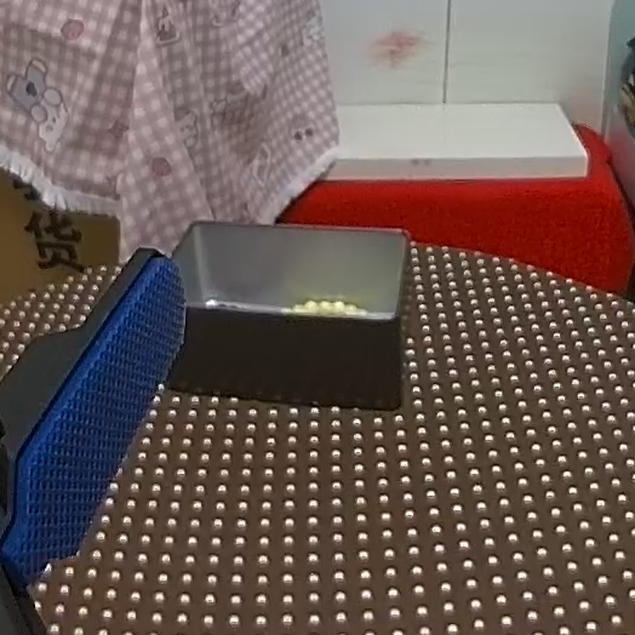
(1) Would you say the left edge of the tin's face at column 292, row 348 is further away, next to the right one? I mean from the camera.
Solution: yes
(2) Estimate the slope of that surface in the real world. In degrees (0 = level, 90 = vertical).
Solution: 89 degrees
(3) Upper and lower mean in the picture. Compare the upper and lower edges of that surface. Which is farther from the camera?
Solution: the lower edge
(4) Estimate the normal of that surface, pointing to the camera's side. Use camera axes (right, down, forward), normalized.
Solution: [-0.16, 0.60, -0.78]
